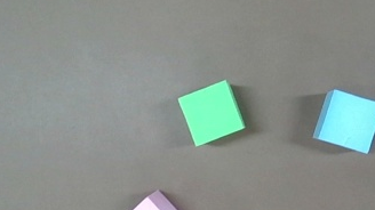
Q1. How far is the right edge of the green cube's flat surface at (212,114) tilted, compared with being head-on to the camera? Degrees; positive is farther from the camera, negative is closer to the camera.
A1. -6

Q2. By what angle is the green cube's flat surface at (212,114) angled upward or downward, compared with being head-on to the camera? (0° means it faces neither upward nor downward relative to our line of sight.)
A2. 1 degree up

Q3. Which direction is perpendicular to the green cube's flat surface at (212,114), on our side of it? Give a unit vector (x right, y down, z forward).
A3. [-0.16, -0.04, -0.99]

